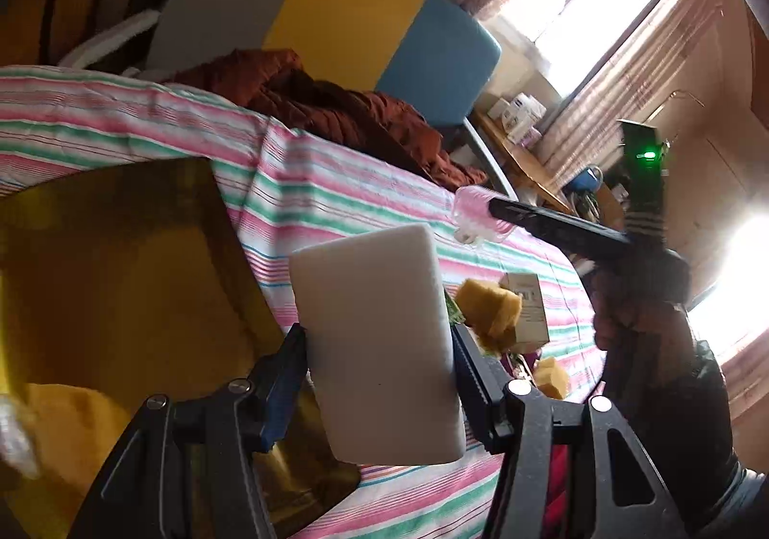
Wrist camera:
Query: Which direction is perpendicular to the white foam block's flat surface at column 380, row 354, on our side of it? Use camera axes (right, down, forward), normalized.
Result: [-0.24, -0.01, -0.97]
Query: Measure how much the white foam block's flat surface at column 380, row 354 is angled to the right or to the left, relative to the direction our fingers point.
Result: Left by 17 degrees.
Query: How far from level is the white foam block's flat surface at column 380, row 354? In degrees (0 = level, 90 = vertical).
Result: 58 degrees.
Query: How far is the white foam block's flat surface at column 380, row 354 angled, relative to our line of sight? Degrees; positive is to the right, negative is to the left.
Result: -15
